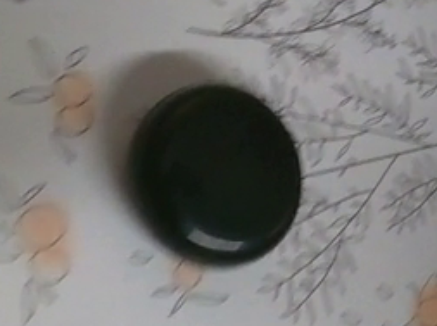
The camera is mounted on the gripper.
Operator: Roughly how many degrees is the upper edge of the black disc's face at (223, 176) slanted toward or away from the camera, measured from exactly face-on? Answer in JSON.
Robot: {"direction": "away", "degrees": 7}
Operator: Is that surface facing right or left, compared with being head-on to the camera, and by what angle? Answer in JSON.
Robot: {"direction": "right", "degrees": 30}
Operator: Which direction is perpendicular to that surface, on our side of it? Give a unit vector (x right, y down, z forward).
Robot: [0.49, -0.12, -0.86]
